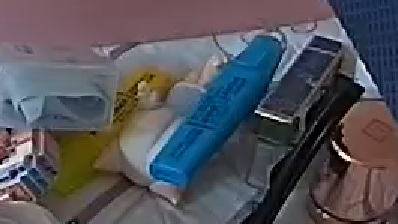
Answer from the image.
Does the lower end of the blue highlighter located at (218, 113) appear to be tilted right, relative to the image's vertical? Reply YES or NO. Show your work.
Ends: lower (157, 187); upper (277, 37)
Result: NO

